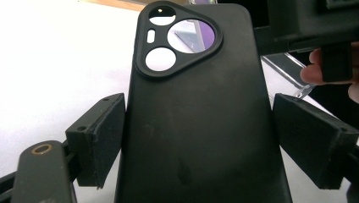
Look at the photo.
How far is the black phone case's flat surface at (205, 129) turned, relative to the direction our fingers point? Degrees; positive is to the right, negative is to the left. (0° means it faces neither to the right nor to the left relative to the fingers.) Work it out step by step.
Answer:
Normal (right, down, forward): [-0.03, -0.33, -0.94]
Fingers: [0.00, -0.30, 0.95]
Result: -2
